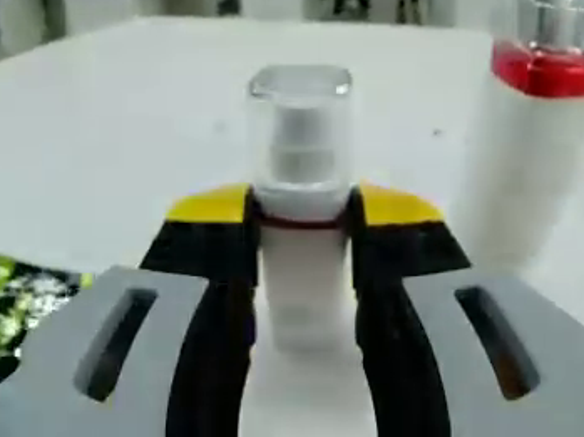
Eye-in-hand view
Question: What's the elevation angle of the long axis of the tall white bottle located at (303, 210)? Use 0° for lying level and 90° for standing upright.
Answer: 84 deg

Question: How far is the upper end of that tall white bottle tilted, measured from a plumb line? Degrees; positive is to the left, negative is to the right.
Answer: 2

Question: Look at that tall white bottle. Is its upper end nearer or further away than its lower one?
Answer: nearer

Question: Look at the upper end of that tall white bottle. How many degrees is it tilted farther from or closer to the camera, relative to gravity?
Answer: farther by 6 deg

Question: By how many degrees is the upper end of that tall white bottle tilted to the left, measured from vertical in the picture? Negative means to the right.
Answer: 1

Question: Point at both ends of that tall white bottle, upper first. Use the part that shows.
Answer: (301, 66) and (304, 350)

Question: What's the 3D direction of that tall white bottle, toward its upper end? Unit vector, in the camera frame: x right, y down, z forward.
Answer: (-0.02, -0.81, -0.58)

